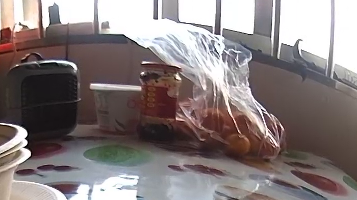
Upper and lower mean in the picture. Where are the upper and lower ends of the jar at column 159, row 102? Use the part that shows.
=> column 163, row 63 and column 154, row 141
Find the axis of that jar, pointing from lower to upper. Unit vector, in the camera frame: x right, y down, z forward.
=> x=0.15, y=-0.99, z=-0.08
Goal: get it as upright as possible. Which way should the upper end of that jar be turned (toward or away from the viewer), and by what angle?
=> 0 deg
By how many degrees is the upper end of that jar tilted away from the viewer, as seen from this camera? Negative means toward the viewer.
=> -5
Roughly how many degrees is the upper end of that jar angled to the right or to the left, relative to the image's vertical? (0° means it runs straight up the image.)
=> Right by 6 deg
